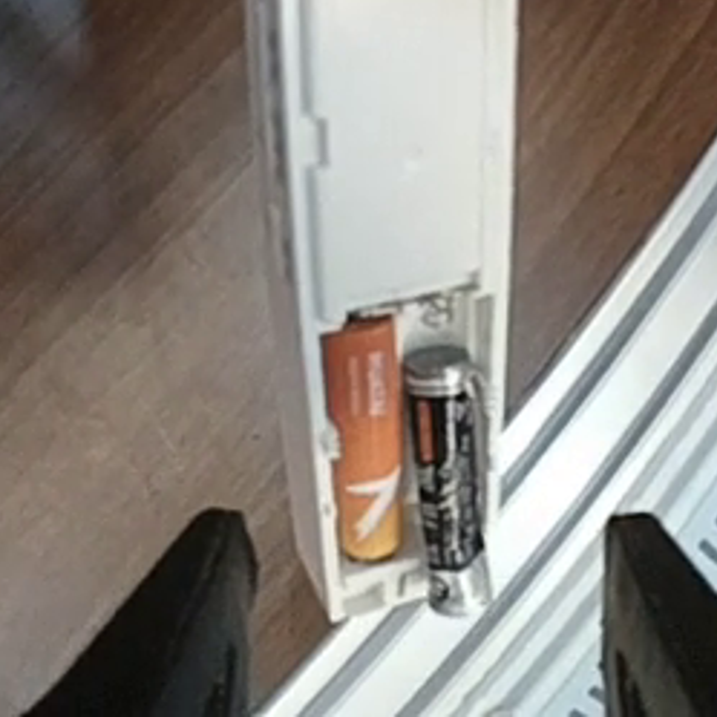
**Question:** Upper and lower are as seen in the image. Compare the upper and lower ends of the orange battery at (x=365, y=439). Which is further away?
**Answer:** Lower

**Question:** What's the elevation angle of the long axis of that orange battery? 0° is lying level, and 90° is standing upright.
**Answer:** 17 deg

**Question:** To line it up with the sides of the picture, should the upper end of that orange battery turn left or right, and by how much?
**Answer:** Turn it 2 deg right

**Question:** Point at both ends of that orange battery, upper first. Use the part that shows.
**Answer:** (x=361, y=318) and (x=369, y=560)

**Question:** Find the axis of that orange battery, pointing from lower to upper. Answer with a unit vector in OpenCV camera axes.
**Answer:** [-0.02, -0.82, -0.57]

